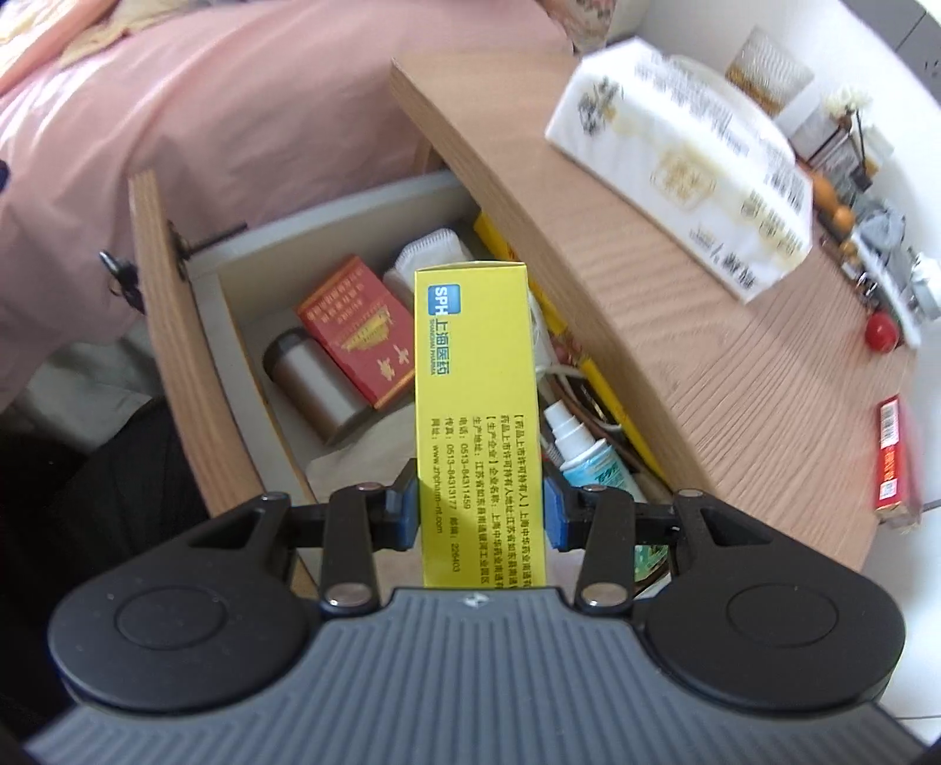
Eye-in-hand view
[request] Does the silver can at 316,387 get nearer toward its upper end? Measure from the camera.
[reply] no
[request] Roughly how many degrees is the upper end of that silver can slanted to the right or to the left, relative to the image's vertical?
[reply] to the left by 39 degrees
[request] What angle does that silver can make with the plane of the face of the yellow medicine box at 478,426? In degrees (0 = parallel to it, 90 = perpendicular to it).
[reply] 2 degrees
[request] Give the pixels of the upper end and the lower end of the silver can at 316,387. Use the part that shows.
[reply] 276,337 and 357,436
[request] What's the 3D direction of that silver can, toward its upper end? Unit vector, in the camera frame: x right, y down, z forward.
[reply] (-0.69, -0.71, 0.12)
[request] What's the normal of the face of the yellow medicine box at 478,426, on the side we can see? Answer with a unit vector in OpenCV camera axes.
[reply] (-0.02, -0.19, -0.98)
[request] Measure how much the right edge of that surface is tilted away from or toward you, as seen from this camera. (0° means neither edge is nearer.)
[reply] 0 degrees
